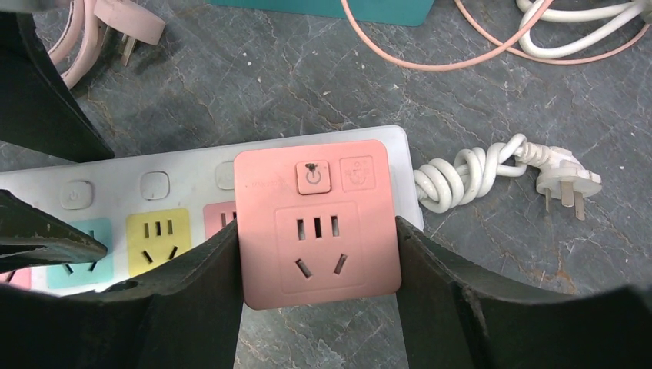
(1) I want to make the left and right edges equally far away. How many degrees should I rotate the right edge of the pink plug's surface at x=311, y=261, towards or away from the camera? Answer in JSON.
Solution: {"turn": "towards", "degrees": 2}
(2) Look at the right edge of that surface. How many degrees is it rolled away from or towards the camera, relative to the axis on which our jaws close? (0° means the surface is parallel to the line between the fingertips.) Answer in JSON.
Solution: {"direction": "away", "degrees": 4}
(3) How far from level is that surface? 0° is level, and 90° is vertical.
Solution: 2 deg
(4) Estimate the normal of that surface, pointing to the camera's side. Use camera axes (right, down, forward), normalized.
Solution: (0.07, -0.14, -0.99)
